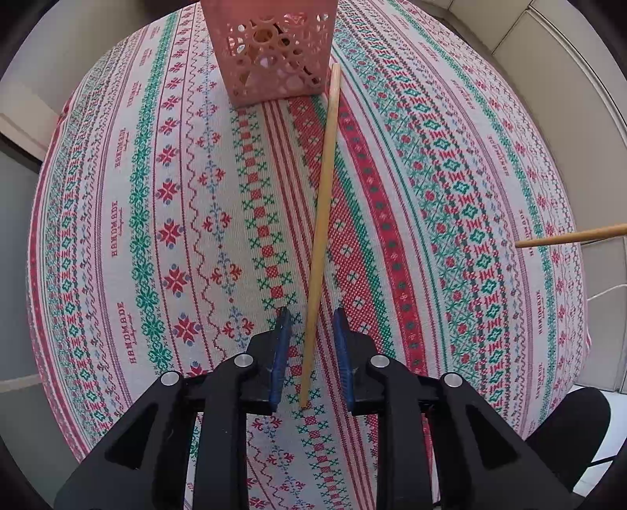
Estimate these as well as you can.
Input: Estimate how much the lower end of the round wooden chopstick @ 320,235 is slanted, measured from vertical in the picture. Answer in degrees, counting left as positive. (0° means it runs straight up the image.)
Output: 6
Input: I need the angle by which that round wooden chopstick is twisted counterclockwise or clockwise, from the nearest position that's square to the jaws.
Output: clockwise by 6°
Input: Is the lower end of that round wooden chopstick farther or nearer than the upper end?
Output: nearer
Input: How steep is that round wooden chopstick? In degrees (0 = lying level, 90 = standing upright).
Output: 1°
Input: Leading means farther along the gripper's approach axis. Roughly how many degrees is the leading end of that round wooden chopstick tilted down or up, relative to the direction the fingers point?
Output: up by 67°
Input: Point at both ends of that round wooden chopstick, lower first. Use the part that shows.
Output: 302,407 and 337,63
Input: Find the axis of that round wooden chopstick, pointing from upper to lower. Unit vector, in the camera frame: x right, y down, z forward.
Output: x=-0.10, y=0.98, z=-0.14
